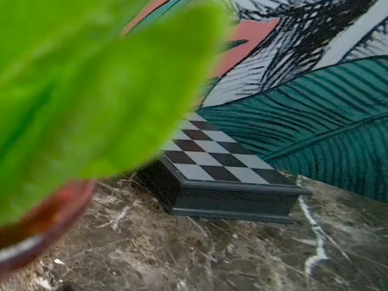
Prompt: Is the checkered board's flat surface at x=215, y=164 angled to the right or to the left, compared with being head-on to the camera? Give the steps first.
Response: Normal (right, down, forward): [0.32, -0.86, -0.40]
Result: Right

